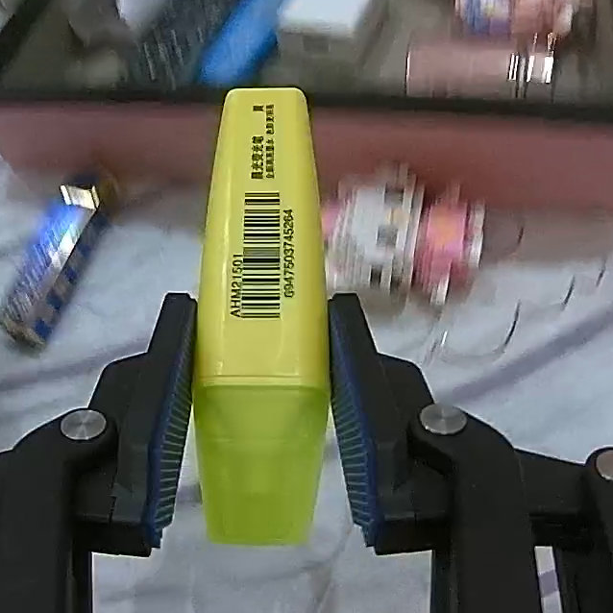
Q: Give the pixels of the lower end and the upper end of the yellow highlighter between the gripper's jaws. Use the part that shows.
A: (259, 545) and (262, 88)
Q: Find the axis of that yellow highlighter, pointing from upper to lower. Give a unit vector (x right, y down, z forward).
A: (0.03, 0.92, -0.39)
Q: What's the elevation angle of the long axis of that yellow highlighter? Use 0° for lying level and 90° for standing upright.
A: 2°.
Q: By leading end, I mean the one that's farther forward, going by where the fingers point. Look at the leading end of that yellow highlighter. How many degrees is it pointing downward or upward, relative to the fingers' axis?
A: 39° up.
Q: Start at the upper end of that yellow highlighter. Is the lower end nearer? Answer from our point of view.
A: Yes.
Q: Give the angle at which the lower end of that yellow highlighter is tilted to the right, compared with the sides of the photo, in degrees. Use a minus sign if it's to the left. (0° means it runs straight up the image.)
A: 0
